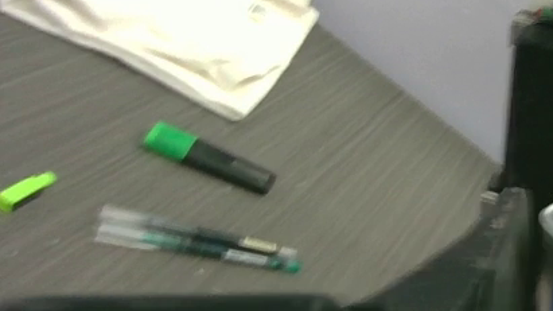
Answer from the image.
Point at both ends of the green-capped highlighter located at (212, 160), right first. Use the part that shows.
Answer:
(271, 186) and (148, 132)
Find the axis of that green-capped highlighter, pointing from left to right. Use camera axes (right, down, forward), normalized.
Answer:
[0.89, 0.46, 0.06]
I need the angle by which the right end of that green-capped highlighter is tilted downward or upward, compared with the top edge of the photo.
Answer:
24° down
